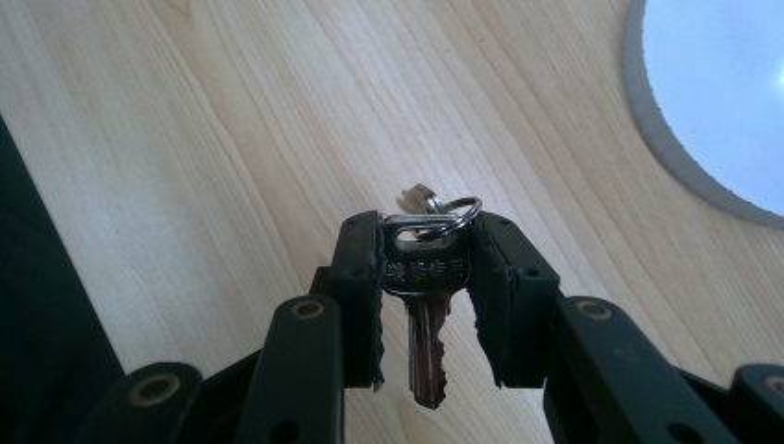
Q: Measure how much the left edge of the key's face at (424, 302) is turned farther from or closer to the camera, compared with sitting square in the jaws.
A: 1° closer
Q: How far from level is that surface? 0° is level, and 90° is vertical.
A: 7°
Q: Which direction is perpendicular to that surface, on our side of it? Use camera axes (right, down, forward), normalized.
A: [0.02, 0.00, -1.00]
